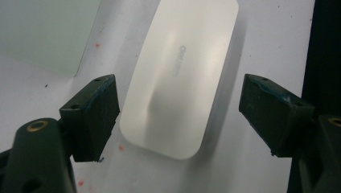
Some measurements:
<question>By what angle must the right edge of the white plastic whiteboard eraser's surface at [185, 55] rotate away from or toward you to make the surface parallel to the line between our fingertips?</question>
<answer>Turn it away from me by 7 deg</answer>
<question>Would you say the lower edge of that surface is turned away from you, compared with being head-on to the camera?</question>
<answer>Nope</answer>
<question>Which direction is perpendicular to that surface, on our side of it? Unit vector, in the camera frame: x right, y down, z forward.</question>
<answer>[-0.12, -0.16, -0.98]</answer>
